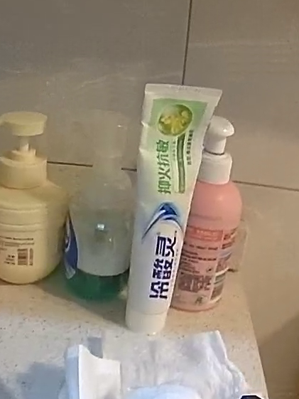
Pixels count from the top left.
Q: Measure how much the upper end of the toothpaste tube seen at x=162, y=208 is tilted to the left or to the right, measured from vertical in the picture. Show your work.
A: Ends: upper x=176, y=83; lower x=145, y=333
Result: Right by 7 degrees.
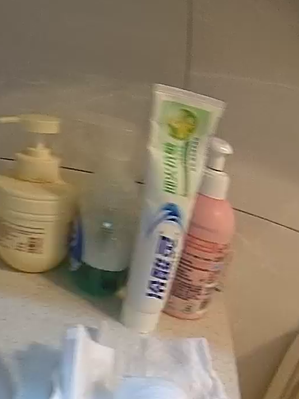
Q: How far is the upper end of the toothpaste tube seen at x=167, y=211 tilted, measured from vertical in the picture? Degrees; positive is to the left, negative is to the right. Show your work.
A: Ends: upper x=186, y=90; lower x=136, y=330
Result: -12
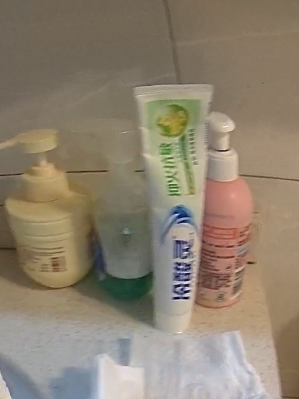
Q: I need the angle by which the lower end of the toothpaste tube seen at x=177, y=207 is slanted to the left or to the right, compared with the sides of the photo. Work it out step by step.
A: Ends: lower x=170, y=333; upper x=169, y=82
Result: 0 degrees.
